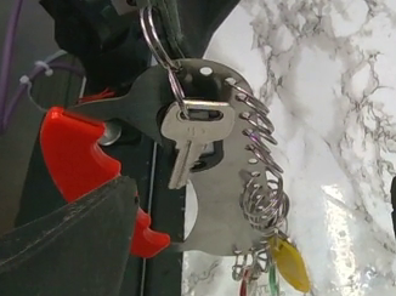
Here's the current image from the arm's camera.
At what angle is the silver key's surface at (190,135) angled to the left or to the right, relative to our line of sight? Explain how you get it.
Normal (right, down, forward): [0.09, 0.69, -0.72]
Result: To the right by 6°
